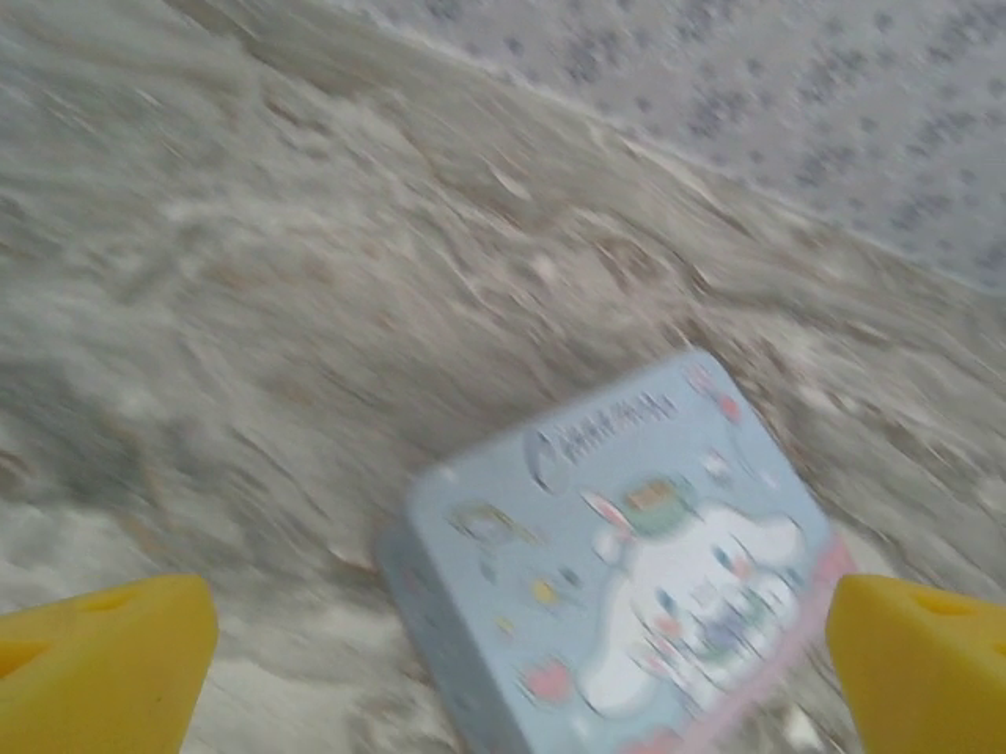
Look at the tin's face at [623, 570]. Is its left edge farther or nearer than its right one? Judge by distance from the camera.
Nearer.
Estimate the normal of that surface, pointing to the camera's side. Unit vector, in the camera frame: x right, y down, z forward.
[0.37, -0.45, -0.81]
